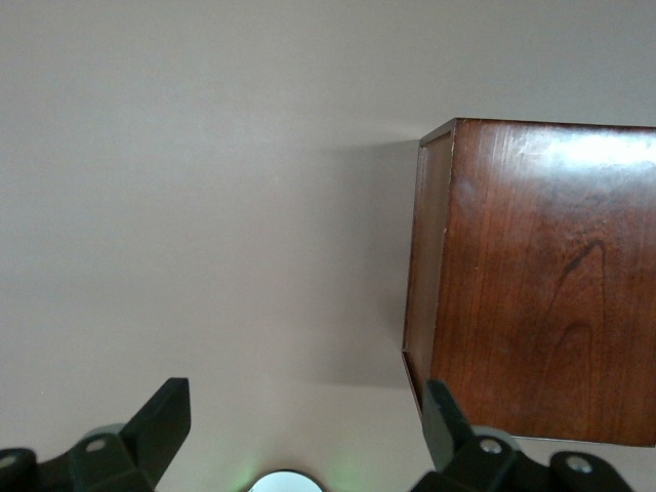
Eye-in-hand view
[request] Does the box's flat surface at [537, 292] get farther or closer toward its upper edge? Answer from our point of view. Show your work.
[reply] Normal (right, down, forward): (-0.06, 0.16, -0.99)
Result: Closer
